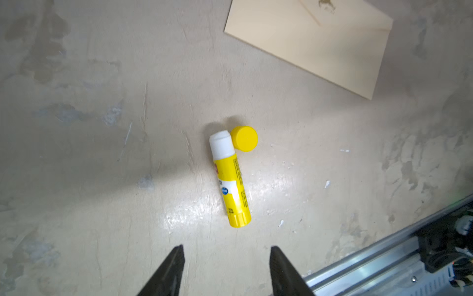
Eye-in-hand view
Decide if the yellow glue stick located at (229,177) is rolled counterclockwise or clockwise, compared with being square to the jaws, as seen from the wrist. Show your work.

Ends: upper (216,132); lower (242,226)
Axis, lower to upper (right, down, forward): [-0.27, -0.95, -0.16]
Fingers: [-0.06, -0.47, 0.88]
Result: Counterclockwise

